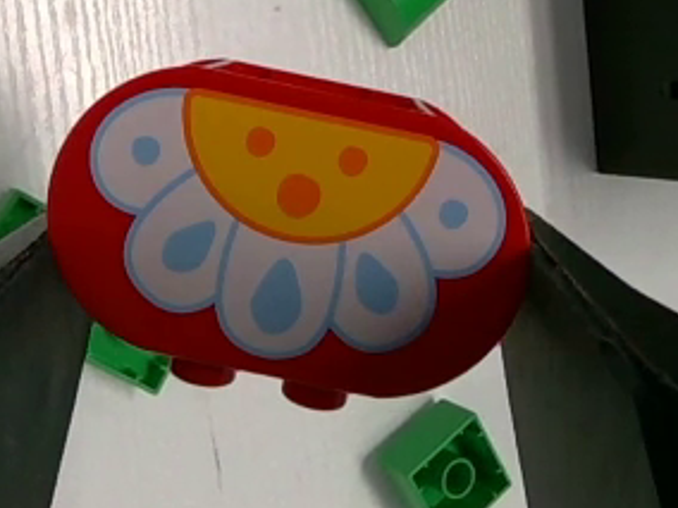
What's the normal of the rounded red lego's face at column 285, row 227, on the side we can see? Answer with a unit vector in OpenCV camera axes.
(-0.03, 0.25, -0.97)
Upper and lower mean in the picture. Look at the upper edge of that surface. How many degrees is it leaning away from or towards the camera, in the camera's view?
towards the camera by 13 degrees
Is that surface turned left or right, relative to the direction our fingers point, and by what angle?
left by 2 degrees
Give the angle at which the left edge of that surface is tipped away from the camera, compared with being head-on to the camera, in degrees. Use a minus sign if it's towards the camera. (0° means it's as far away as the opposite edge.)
5
